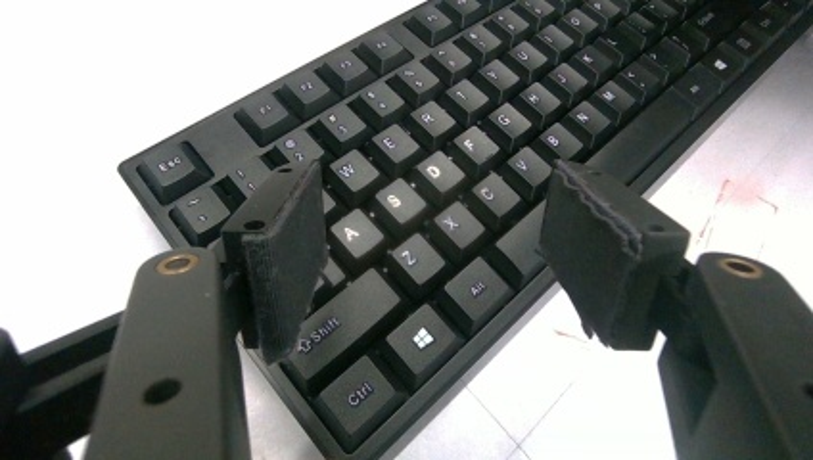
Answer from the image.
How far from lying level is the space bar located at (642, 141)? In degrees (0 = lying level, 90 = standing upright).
1°
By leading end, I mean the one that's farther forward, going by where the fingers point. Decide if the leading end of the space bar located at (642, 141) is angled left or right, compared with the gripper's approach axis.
right
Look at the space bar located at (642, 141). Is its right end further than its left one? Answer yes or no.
yes
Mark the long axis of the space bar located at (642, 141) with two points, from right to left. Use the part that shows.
(685, 99) and (603, 177)
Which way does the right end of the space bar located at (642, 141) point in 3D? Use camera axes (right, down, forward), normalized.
(0.74, -0.58, 0.34)
